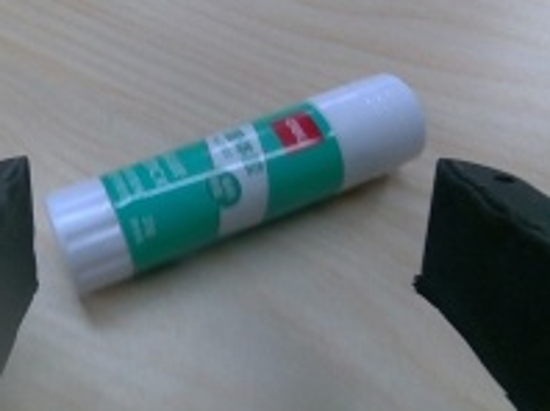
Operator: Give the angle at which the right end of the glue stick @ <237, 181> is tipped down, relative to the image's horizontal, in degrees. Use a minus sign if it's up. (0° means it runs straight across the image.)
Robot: -22
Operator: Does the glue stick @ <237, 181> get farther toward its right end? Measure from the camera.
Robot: Yes.
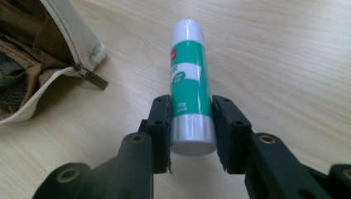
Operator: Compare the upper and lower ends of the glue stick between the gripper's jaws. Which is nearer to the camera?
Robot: The lower end.
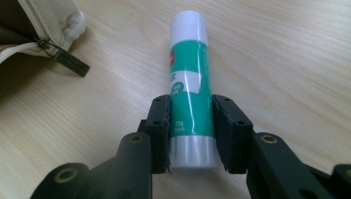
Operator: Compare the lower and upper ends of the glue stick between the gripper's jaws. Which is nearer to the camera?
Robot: The lower end.
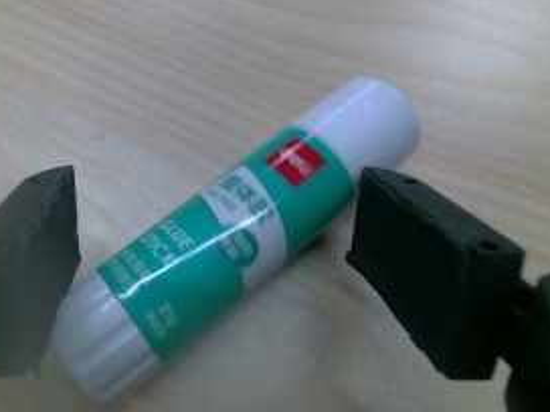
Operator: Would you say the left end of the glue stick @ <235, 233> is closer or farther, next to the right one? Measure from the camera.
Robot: Closer.
